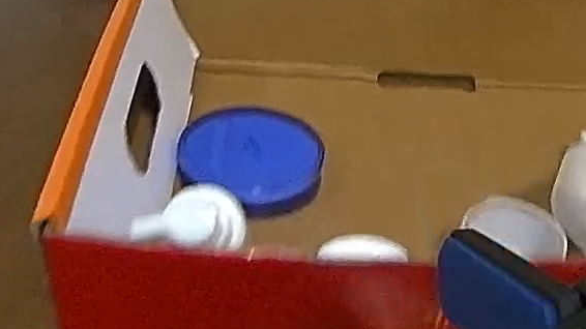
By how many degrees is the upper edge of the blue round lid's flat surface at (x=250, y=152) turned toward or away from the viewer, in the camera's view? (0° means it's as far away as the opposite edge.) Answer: away from the viewer by 49°
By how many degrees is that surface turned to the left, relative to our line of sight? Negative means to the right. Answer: -5
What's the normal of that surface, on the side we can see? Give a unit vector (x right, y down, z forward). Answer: [0.09, -0.75, -0.66]
